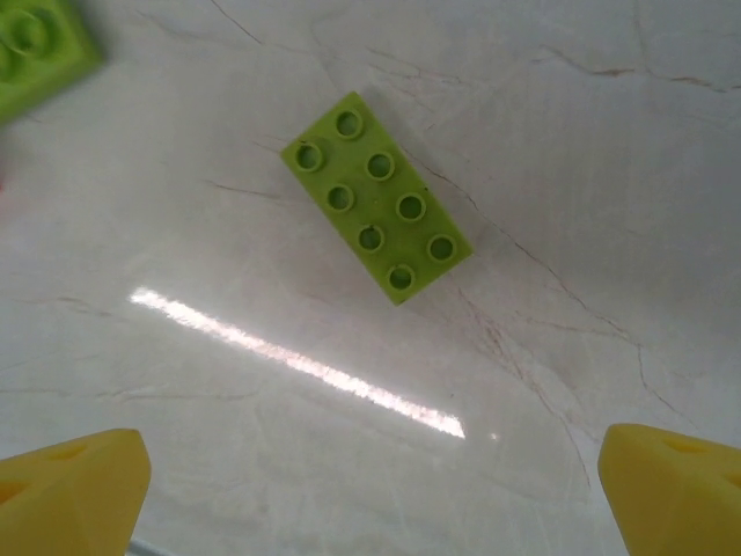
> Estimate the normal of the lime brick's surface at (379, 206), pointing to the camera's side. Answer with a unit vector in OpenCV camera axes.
x=-0.08, y=0.17, z=-0.98
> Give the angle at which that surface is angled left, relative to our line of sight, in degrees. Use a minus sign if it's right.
3
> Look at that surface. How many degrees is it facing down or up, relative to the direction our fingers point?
Up by 16 deg
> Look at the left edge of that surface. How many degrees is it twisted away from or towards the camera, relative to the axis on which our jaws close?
Away from the camera by 5 deg
